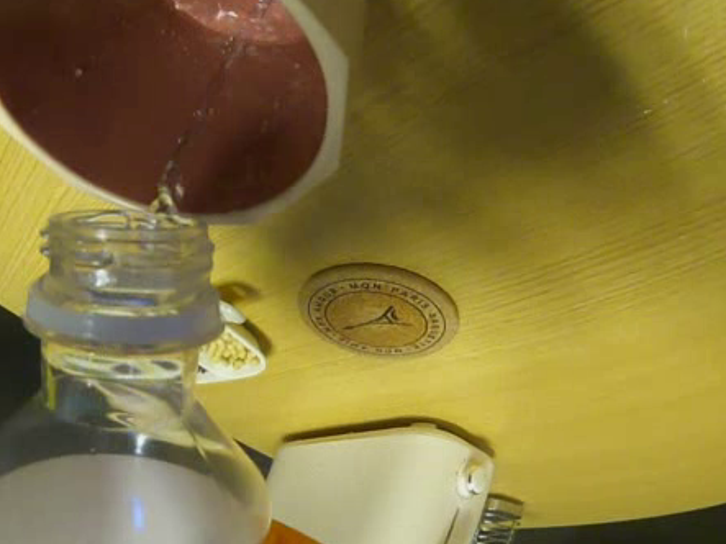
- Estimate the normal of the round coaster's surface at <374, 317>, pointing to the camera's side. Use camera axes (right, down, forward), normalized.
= (-0.15, 0.77, -0.63)
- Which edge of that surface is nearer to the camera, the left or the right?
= right
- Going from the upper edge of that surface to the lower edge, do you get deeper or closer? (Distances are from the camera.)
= deeper
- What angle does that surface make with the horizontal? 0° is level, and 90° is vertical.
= 2°
